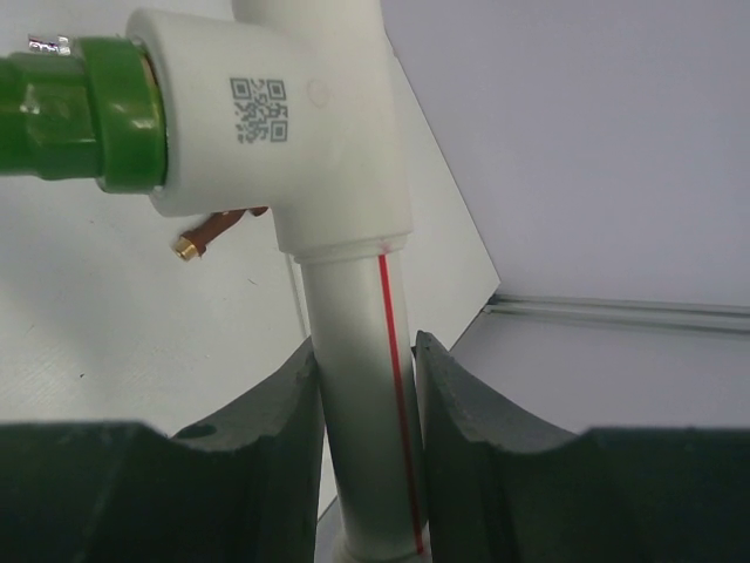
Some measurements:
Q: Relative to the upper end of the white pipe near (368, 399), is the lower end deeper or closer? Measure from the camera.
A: Deeper
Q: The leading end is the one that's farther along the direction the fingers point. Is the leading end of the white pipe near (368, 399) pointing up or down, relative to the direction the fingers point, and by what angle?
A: Up by 45 degrees
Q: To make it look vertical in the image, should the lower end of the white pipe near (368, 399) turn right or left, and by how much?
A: Turn it left by 8 degrees
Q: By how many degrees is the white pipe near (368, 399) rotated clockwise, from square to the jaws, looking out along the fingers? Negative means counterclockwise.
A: -10
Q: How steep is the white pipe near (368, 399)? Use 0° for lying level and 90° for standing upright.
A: 2 degrees
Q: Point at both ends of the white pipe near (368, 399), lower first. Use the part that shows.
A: (391, 559) and (349, 259)
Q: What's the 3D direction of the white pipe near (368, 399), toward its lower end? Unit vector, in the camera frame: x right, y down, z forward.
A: x=0.13, y=0.99, z=0.09
